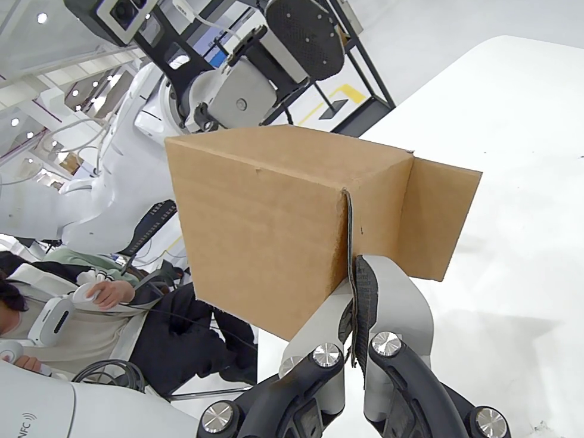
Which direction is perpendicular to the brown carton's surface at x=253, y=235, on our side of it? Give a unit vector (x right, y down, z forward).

x=-0.56, y=0.29, z=-0.78

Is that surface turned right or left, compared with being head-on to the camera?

Left.

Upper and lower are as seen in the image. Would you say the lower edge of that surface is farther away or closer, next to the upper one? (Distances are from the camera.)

Farther away.

